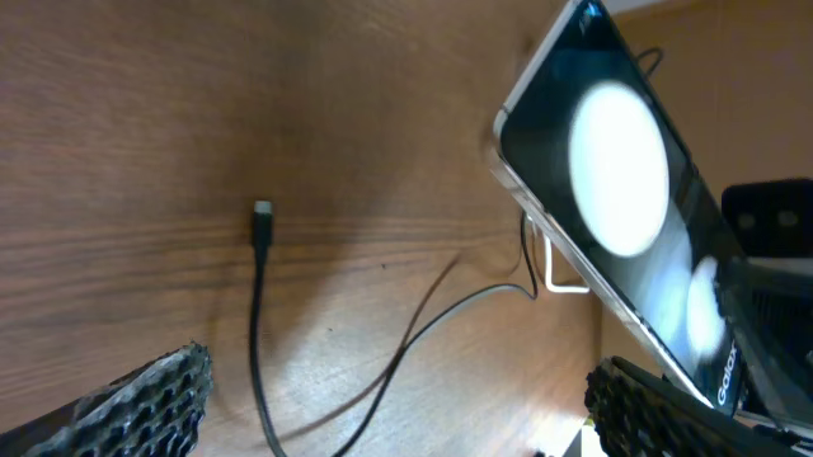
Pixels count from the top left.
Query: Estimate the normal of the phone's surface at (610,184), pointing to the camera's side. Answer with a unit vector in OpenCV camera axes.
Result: x=0.53, y=-0.05, z=-0.85
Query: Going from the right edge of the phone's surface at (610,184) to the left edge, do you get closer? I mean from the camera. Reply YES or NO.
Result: YES
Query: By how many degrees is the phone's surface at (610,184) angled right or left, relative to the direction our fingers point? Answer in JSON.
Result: {"direction": "right", "degrees": 36}
